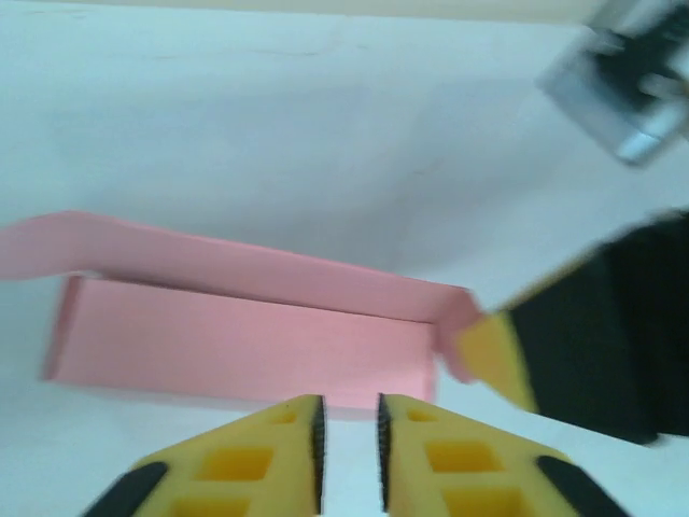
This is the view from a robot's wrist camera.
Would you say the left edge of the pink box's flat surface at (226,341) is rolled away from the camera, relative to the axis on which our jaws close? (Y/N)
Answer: N
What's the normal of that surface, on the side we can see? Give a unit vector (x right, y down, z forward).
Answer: (0.27, -0.24, -0.93)
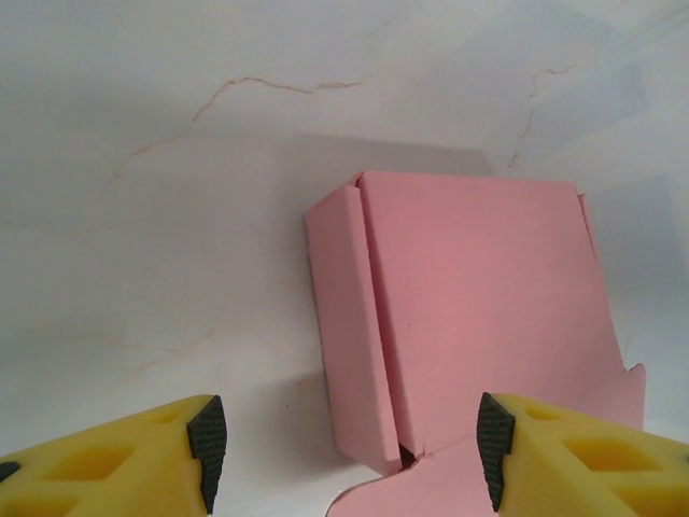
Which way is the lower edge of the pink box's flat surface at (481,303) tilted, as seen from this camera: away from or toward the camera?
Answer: toward
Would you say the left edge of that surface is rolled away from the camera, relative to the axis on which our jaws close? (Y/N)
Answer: N
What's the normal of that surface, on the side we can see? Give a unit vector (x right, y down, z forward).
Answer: (0.49, -0.20, -0.84)
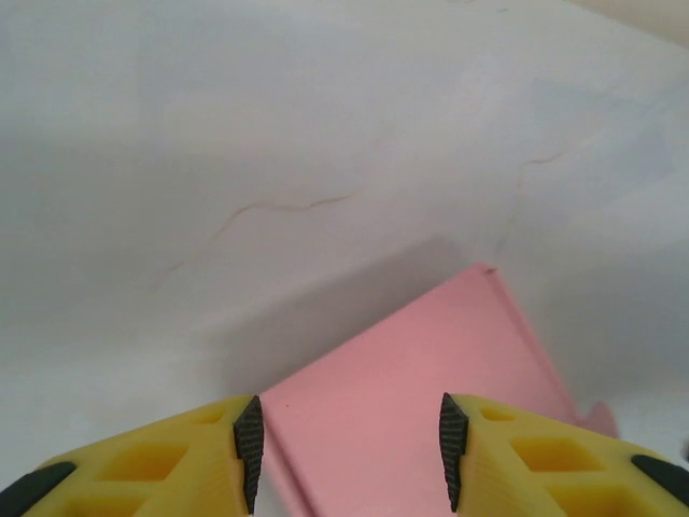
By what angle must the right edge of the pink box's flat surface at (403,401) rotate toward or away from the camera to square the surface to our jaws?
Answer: turn it 25° toward the camera
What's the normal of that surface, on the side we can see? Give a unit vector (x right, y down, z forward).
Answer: (0.41, -0.32, -0.85)
